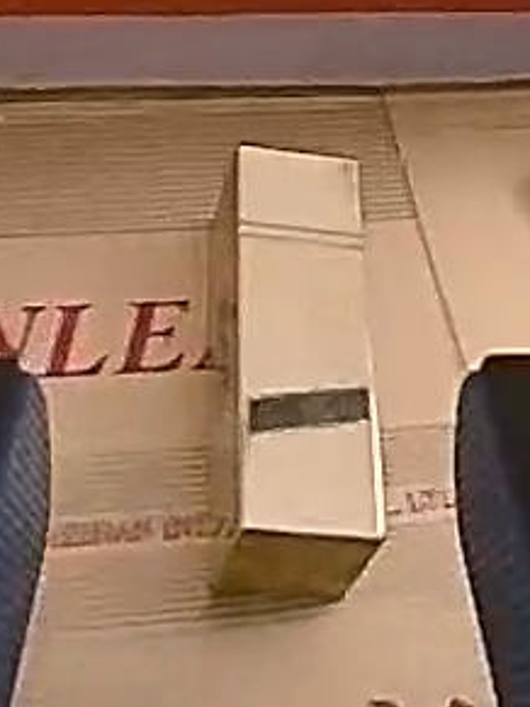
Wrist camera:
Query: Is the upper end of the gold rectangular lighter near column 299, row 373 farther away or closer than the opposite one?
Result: Farther away.
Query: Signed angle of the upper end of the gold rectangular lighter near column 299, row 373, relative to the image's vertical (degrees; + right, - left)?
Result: -2
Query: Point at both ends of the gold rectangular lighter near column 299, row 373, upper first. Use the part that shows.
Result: column 289, row 146 and column 308, row 599
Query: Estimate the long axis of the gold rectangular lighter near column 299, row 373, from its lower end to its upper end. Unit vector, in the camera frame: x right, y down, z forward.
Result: x=-0.02, y=-0.86, z=0.51
